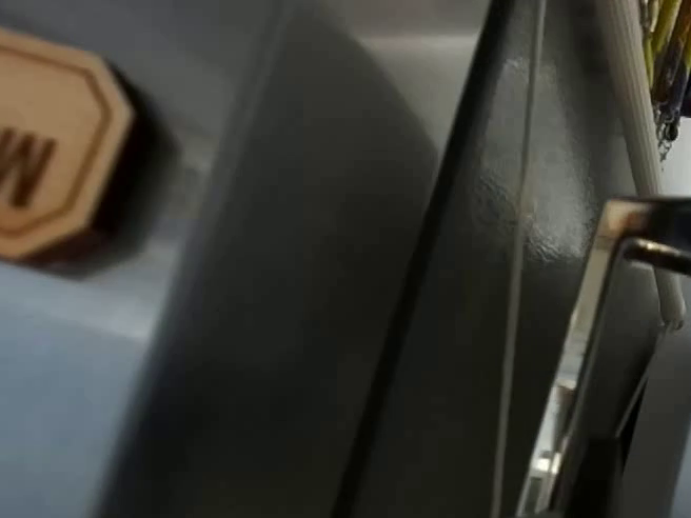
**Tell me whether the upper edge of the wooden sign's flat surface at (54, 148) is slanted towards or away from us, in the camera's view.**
Away from us

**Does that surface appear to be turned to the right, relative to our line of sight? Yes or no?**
No

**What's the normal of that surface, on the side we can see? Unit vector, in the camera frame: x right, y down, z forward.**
[-0.33, -0.30, -0.89]

